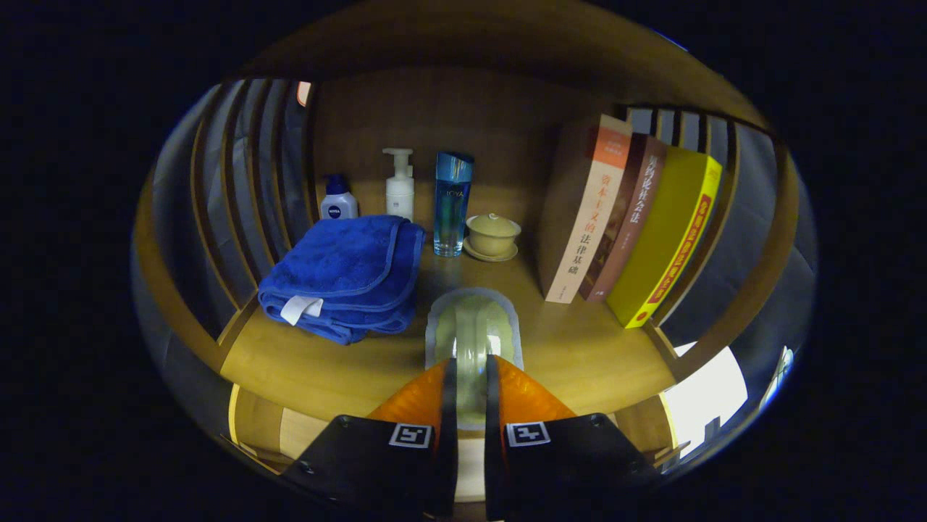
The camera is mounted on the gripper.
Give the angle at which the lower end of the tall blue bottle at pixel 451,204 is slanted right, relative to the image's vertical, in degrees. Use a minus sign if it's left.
-4
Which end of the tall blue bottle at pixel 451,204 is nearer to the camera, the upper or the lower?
the upper end
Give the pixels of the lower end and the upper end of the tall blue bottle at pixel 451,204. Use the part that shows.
448,257 and 455,152
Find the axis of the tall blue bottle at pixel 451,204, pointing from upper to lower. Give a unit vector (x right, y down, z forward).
x=-0.07, y=0.82, z=0.57
